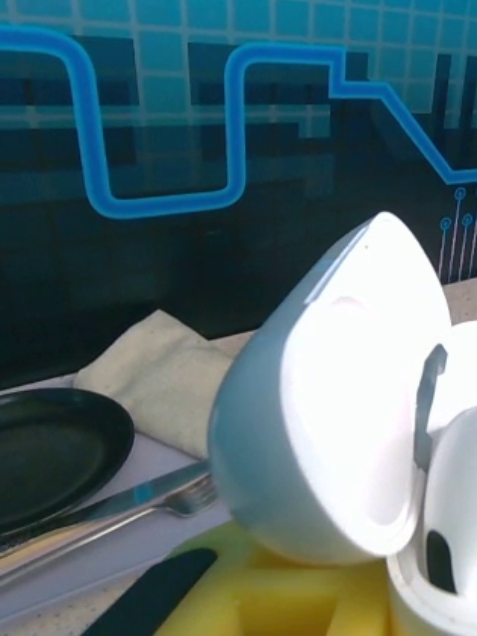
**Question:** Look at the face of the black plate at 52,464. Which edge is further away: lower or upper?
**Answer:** The upper edge.

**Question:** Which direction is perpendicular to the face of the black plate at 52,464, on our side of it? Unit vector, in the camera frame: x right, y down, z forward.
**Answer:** [-0.03, -0.83, -0.55]

